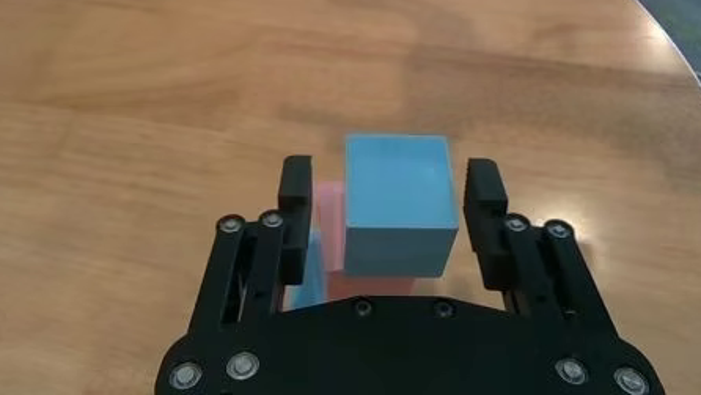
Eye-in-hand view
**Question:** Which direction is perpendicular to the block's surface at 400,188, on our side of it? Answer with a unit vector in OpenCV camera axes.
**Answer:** [-0.02, -0.54, -0.84]

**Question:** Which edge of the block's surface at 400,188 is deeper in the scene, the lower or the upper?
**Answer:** upper

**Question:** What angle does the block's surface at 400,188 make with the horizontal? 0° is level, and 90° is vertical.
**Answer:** 3°

